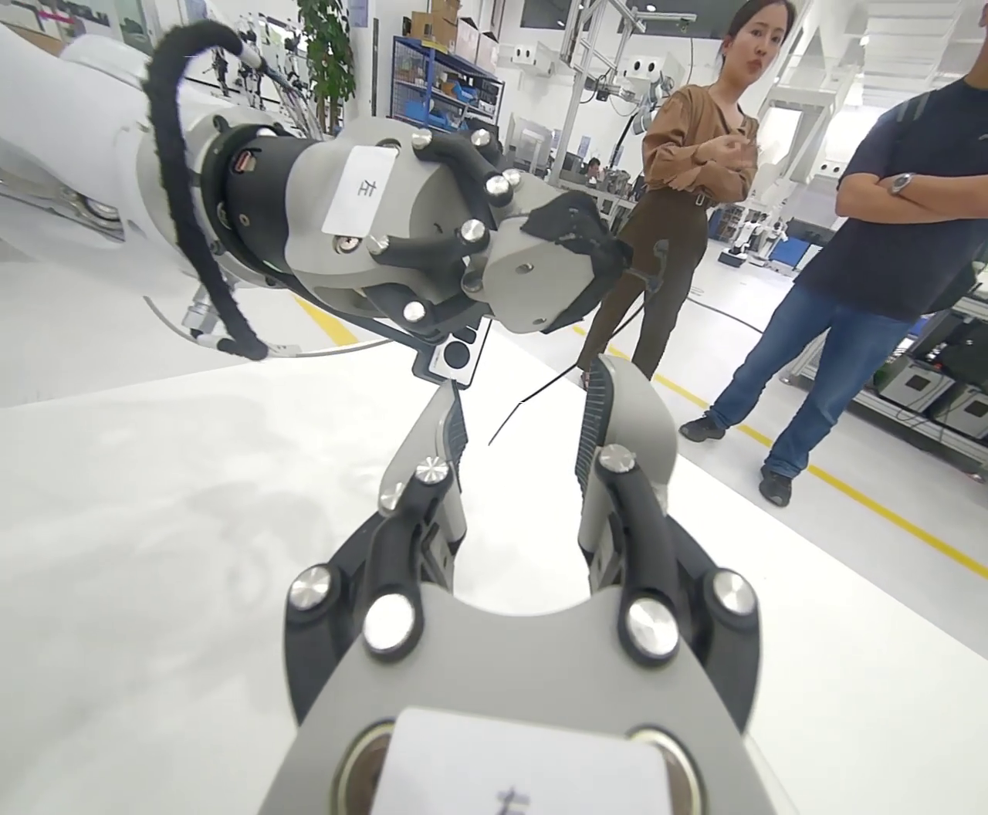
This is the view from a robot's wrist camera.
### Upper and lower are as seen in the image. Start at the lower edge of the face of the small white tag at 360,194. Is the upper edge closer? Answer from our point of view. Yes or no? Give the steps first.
Normal (right, down, forward): (-0.23, -0.14, -0.96)
Result: No.

